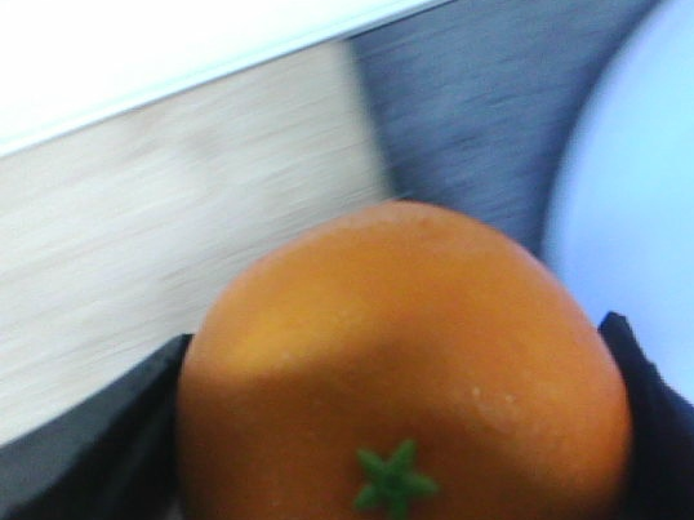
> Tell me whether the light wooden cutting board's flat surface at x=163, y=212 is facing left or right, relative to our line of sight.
Left.
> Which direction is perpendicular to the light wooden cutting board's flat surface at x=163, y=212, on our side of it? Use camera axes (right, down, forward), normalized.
x=-0.08, y=-0.04, z=-1.00
